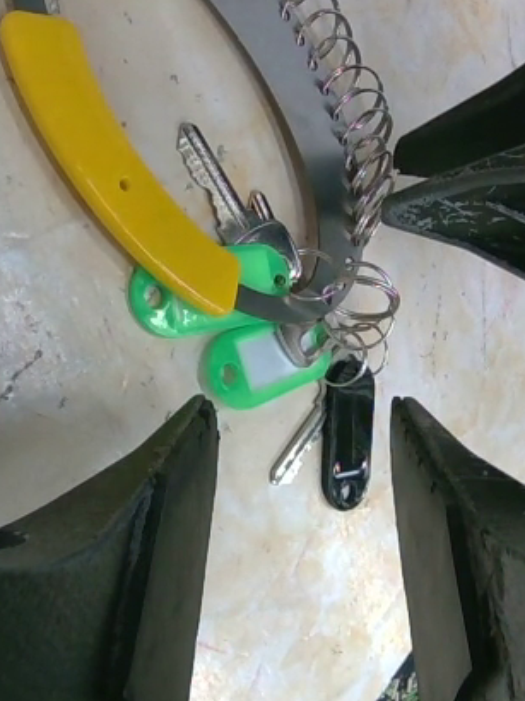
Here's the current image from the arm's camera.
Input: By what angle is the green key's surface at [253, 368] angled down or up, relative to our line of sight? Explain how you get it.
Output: Normal (right, down, forward): x=0.66, y=-0.08, z=-0.75
Result: 4° up
